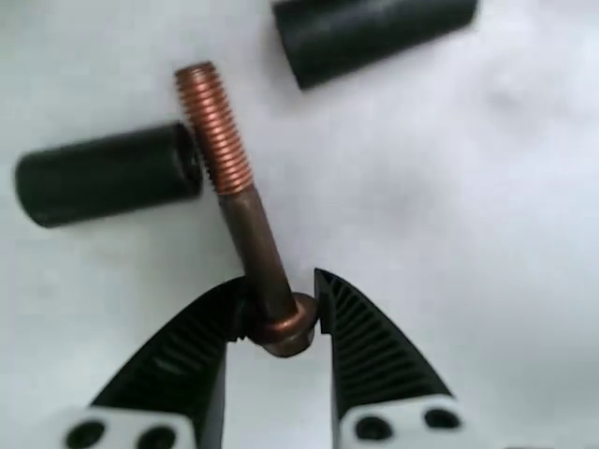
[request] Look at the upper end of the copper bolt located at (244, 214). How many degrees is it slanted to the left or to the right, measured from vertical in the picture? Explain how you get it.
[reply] Ends: upper (190, 66); lower (295, 355)
Result: 20° left.
